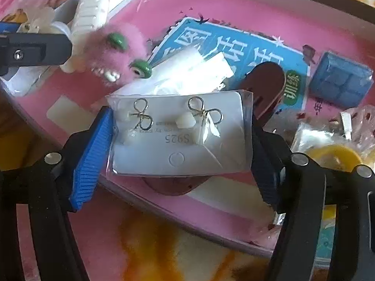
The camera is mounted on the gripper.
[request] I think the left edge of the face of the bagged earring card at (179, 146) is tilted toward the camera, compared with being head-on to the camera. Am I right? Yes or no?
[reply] no
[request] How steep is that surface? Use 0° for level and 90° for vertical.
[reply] 20°
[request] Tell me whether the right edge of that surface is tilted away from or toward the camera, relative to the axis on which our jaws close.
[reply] toward the camera
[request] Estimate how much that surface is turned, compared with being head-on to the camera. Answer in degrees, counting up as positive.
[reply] 3
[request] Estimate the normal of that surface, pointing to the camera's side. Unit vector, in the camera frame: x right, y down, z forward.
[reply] [-0.15, -0.08, -0.99]
